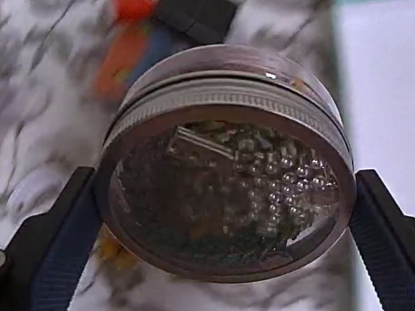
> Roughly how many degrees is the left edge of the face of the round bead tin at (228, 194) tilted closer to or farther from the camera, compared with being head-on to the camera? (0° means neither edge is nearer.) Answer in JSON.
{"direction": "farther", "degrees": 4}
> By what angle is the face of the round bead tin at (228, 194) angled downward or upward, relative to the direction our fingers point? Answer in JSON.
{"direction": "down", "degrees": 8}
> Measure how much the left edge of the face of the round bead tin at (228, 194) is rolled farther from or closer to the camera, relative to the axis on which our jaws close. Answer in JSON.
{"direction": "farther", "degrees": 4}
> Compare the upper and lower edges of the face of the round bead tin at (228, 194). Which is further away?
lower
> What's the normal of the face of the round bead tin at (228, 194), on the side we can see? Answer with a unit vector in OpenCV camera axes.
(-0.09, 0.59, -0.80)
